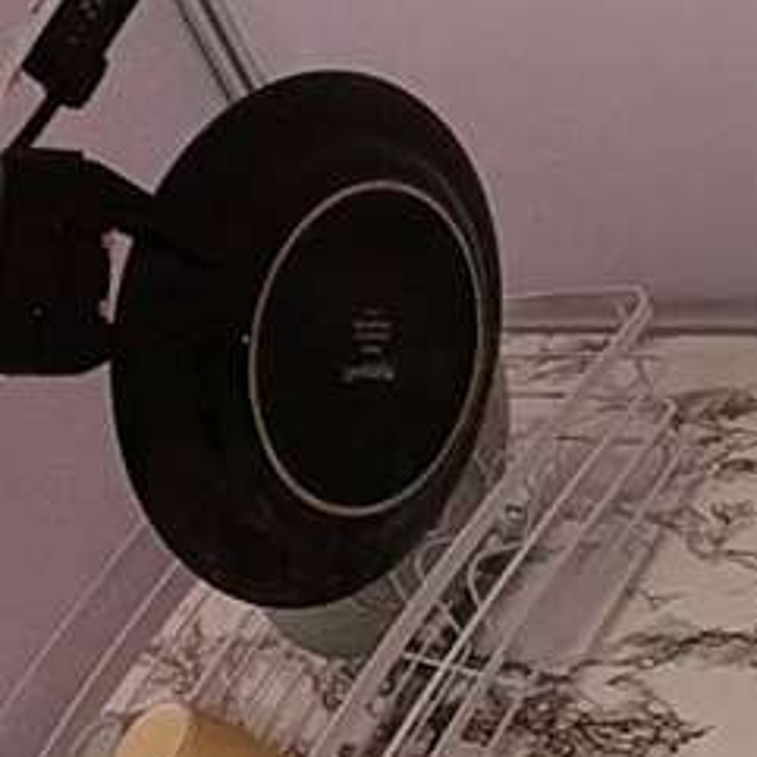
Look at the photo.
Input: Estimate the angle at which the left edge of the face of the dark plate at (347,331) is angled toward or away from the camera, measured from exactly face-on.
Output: Toward by 28°.
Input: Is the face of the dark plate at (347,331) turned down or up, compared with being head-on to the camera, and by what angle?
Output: Down by 2°.
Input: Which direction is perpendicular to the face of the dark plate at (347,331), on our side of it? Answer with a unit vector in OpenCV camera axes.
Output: (0.49, 0.07, -0.87)
